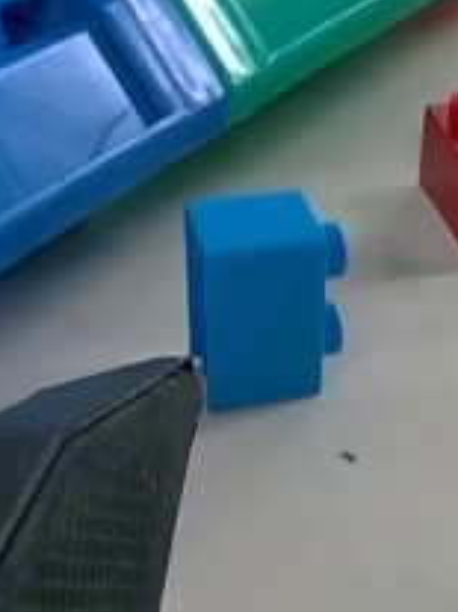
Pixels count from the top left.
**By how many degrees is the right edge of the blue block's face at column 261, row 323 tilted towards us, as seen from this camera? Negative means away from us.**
-10

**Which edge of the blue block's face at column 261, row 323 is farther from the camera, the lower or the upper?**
the lower edge

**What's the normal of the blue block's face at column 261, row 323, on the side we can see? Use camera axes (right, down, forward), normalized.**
[0.12, 0.51, -0.85]

